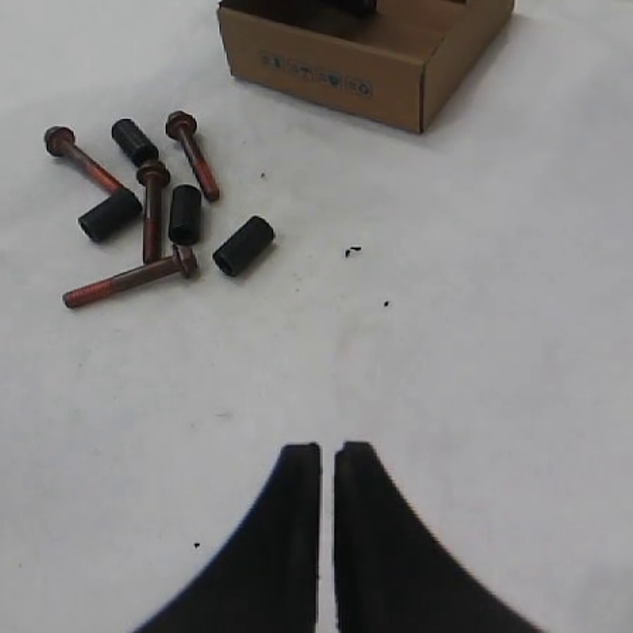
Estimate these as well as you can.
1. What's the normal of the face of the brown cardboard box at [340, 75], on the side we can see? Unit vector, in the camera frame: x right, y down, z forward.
[-0.51, 0.69, -0.51]
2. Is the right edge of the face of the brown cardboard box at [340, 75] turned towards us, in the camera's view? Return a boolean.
True
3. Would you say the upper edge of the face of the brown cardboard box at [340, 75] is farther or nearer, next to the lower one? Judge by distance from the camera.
Nearer
